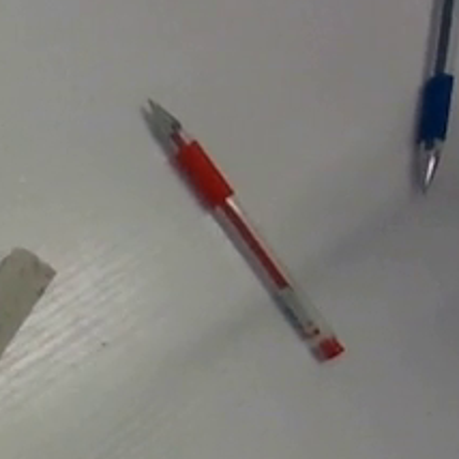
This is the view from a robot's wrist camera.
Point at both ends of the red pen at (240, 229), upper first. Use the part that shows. (149, 101) and (332, 359)
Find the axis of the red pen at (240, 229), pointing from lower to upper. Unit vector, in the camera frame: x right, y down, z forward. (-0.57, -0.82, -0.05)
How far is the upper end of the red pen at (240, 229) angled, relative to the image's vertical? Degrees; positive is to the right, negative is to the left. -35
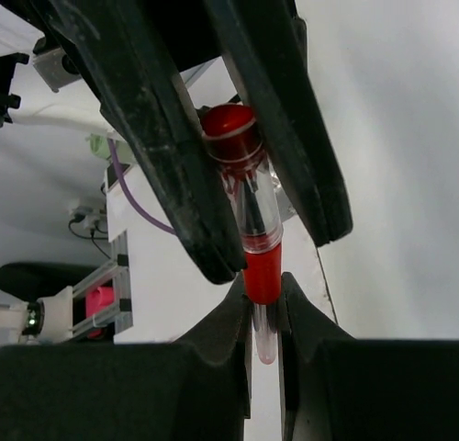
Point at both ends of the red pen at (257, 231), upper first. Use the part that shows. (241, 101) and (273, 362)
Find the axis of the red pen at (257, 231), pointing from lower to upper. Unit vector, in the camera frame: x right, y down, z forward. (-0.14, -0.74, -0.66)
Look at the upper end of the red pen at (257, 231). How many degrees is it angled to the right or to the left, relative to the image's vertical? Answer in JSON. {"direction": "left", "degrees": 7}
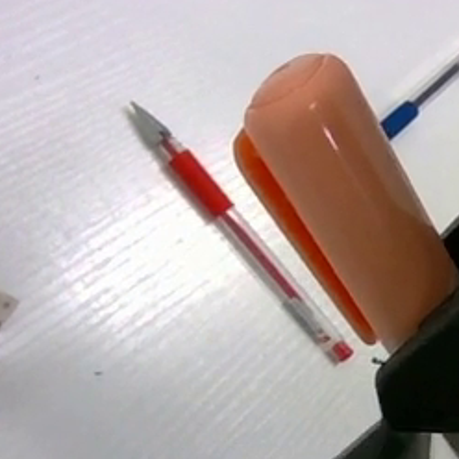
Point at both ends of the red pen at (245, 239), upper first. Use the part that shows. (132, 102) and (344, 361)
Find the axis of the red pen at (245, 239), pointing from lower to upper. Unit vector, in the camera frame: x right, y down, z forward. (-0.61, -0.79, -0.06)
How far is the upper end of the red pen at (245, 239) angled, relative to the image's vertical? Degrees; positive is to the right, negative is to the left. -39
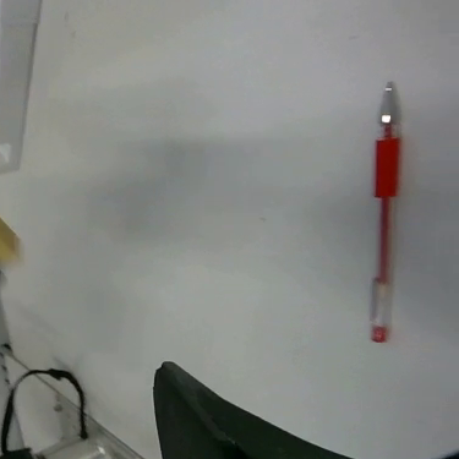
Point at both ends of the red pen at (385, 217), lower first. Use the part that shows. (380, 342) and (391, 82)
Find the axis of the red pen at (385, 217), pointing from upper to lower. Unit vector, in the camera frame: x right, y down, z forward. (0.09, 0.96, 0.28)
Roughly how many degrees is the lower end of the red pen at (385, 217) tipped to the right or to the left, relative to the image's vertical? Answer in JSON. {"direction": "left", "degrees": 3}
